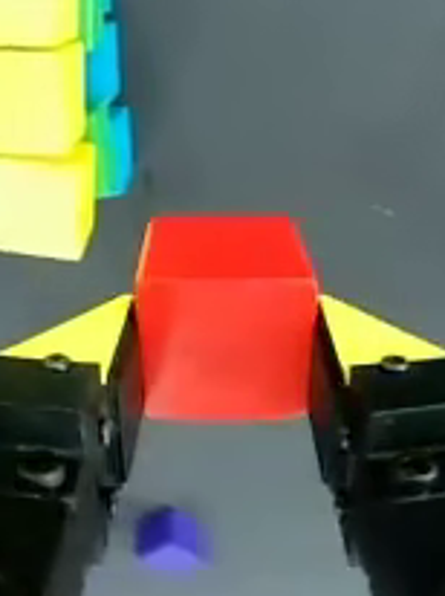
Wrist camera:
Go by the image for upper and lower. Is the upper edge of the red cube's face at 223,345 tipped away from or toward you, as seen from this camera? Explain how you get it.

Normal (right, down, forward): x=-0.01, y=0.47, z=-0.88
Result: Toward me.

